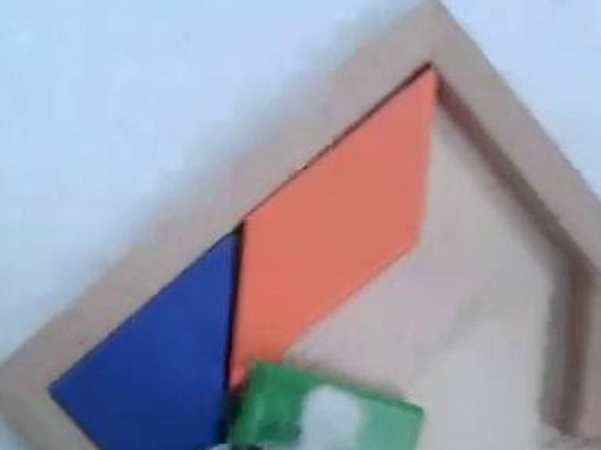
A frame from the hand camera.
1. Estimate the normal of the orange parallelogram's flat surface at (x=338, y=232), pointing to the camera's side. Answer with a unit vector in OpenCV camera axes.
x=0.14, y=-0.12, z=-0.98
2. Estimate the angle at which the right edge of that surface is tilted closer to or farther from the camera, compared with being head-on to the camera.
11 degrees farther from the camera.
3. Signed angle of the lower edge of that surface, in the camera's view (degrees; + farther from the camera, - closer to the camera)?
-6
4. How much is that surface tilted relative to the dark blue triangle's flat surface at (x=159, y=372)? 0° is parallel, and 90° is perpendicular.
2 degrees.
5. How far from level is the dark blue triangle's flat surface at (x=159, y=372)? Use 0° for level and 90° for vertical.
4 degrees.
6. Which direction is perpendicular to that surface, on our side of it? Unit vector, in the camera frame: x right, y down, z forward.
x=0.11, y=-0.13, z=-0.99
